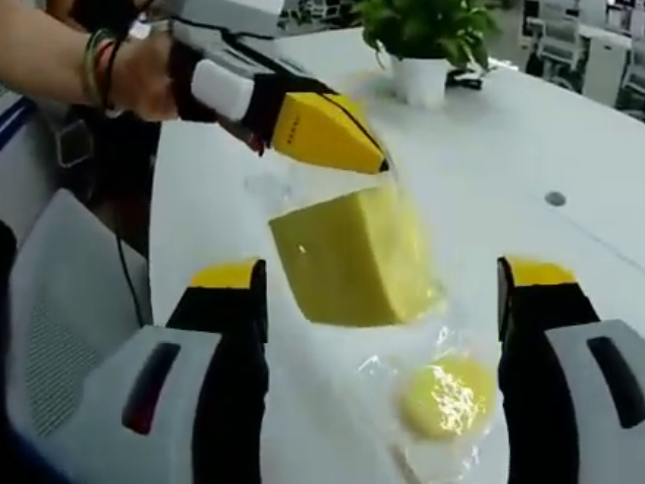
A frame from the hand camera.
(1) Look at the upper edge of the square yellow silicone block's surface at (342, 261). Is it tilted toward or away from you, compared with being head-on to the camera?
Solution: toward
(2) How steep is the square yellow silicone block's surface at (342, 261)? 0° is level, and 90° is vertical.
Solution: 68°
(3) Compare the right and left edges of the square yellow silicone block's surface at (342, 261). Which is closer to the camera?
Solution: right
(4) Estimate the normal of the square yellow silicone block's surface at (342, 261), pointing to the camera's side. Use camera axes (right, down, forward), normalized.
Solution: [-0.73, 0.27, -0.62]
